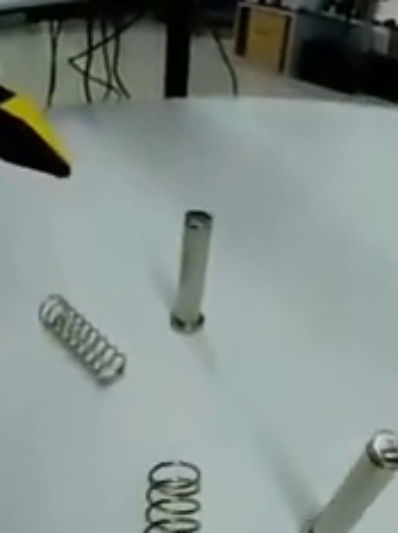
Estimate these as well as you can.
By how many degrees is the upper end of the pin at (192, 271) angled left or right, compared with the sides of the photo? Right by 7 degrees.
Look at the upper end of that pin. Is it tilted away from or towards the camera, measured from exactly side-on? Towards the camera.
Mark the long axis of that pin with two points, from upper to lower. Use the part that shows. (199, 210) and (185, 331)
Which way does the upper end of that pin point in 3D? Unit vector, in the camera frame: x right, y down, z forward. x=0.10, y=-0.82, z=-0.56
